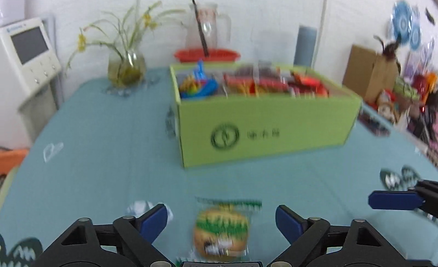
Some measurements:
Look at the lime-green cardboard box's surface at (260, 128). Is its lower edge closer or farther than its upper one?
farther
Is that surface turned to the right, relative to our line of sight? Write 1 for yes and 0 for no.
1
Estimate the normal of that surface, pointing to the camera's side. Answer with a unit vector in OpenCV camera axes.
x=0.26, y=0.56, z=-0.79
